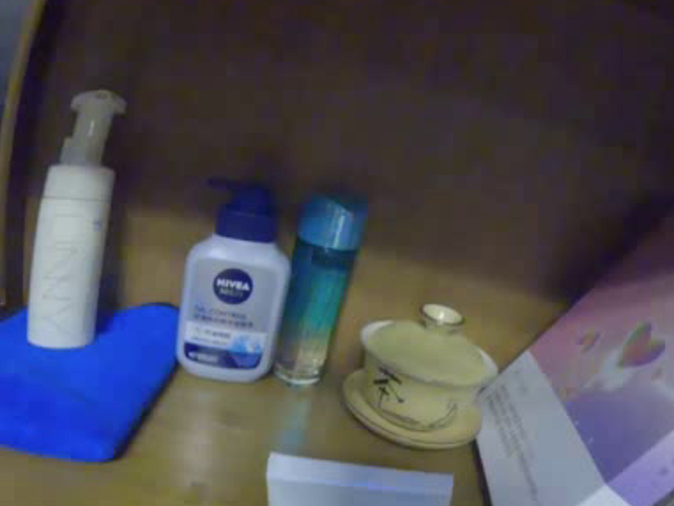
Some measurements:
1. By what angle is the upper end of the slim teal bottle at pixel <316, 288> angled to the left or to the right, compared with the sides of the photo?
to the right by 13°
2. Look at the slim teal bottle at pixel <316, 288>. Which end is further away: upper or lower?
the lower end
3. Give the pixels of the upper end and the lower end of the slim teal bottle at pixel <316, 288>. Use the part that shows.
<339, 193> and <296, 385>
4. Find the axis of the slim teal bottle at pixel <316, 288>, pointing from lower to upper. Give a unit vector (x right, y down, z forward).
[0.19, -0.93, -0.32]
